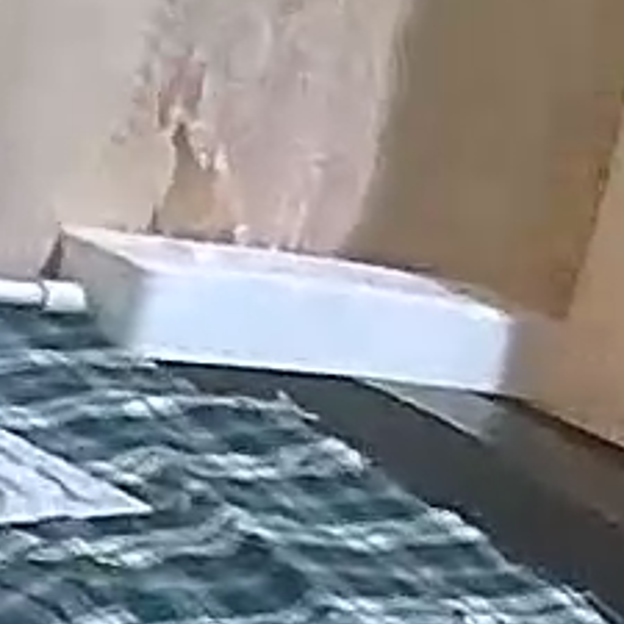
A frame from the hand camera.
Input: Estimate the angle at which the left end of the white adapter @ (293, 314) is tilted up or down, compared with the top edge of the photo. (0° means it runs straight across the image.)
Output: 8 degrees up
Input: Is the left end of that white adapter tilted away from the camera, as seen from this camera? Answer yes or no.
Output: No
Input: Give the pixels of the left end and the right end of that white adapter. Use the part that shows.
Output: (52, 286) and (530, 356)
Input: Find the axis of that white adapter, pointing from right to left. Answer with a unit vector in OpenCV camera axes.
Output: (-0.74, -0.08, -0.66)
